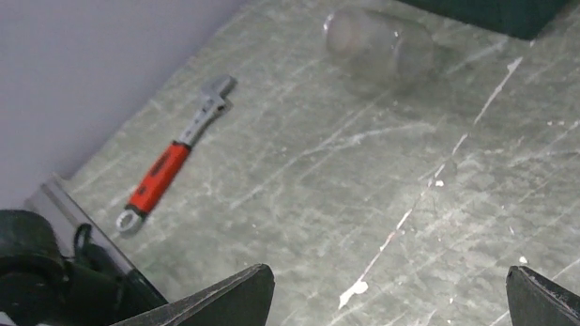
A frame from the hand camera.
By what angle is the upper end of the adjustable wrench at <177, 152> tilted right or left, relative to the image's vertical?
36° right
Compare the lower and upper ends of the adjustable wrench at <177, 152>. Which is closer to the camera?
the lower end
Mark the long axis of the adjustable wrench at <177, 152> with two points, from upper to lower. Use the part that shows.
<232, 77> and <120, 232>
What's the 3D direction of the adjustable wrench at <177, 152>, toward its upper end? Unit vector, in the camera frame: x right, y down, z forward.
x=0.48, y=-0.81, z=0.35
